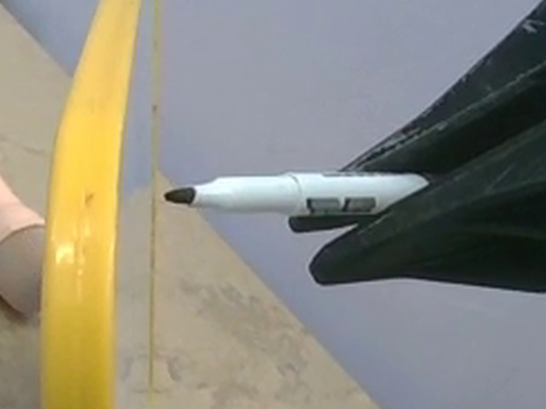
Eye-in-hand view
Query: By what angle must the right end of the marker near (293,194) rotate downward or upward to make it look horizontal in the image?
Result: turn it 1 deg down
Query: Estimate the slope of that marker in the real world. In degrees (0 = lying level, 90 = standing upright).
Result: 16 deg
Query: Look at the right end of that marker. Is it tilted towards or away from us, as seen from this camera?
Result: away
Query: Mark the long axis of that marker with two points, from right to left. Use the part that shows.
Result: (426,191) and (166,196)
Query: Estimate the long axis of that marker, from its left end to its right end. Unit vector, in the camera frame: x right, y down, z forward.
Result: [0.75, -0.01, 0.66]
